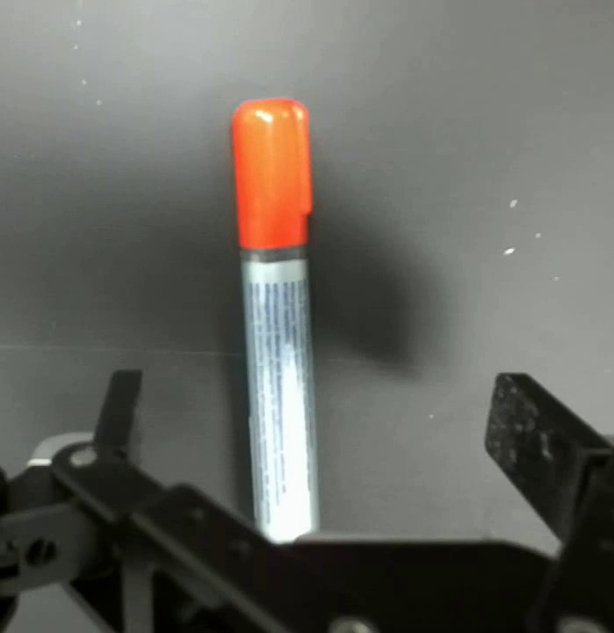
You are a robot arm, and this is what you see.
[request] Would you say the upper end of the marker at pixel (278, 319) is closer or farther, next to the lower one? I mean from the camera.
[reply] closer
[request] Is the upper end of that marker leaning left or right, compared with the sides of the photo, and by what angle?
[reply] 2° left
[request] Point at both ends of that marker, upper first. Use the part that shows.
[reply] (269, 99) and (286, 540)
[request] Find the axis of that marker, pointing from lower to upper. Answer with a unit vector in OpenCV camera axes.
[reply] x=-0.02, y=-0.95, z=-0.31
